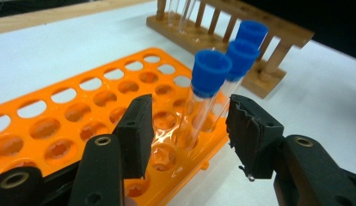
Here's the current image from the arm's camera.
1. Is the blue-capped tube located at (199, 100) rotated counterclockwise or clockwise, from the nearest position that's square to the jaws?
Clockwise
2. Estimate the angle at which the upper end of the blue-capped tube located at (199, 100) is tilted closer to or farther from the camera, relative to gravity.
Closer to the camera by 3 degrees
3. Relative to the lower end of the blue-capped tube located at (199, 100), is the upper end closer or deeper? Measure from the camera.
Closer
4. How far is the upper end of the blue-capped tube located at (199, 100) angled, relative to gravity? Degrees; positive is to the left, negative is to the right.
0
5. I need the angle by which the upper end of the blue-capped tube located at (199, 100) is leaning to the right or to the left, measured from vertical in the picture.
To the right by 20 degrees
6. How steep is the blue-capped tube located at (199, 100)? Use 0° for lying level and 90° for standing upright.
87 degrees
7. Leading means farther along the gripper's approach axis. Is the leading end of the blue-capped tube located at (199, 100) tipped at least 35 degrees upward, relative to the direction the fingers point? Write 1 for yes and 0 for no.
0
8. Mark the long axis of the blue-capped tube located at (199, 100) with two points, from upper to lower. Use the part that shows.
(217, 51) and (182, 148)
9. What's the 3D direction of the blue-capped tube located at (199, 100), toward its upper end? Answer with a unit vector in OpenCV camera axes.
x=0.14, y=-0.63, z=-0.76
